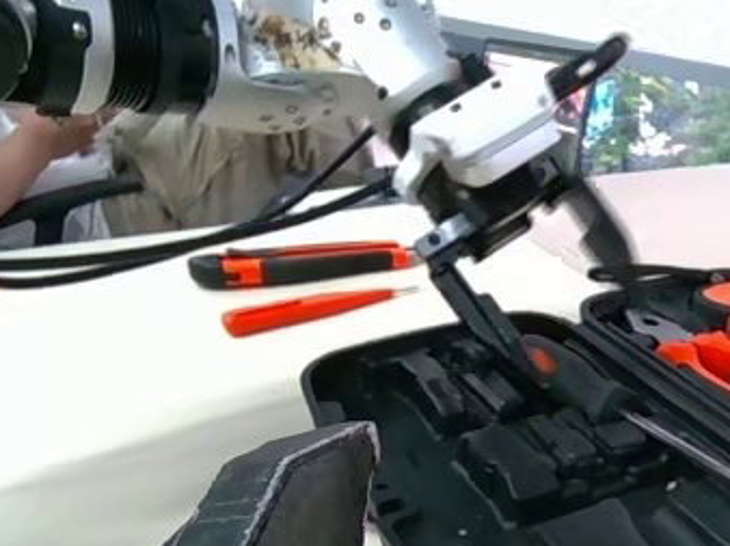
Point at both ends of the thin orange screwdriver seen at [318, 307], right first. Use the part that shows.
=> [409, 290] and [223, 326]
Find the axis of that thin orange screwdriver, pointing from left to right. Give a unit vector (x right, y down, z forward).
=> x=0.91, y=-0.18, z=0.38
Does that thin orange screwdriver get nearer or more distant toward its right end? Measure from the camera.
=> More distant
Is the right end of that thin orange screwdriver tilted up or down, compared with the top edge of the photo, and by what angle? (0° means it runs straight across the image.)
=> 11° up
